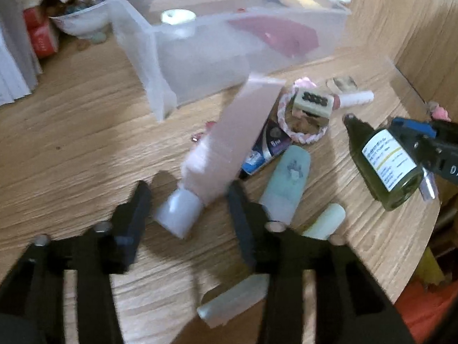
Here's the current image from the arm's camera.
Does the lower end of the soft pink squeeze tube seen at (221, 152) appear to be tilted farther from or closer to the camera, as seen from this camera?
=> closer
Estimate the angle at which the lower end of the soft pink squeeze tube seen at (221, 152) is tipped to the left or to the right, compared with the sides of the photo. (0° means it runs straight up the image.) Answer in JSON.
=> {"direction": "left", "degrees": 33}
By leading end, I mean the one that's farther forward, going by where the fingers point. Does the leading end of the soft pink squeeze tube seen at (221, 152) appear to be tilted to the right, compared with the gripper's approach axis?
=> yes
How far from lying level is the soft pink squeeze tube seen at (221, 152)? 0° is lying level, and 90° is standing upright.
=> 1 degree
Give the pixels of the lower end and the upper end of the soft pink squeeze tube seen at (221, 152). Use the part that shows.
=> (168, 230) and (271, 72)
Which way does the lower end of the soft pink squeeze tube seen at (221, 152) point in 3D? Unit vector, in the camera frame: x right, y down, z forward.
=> x=-0.47, y=0.77, z=-0.42
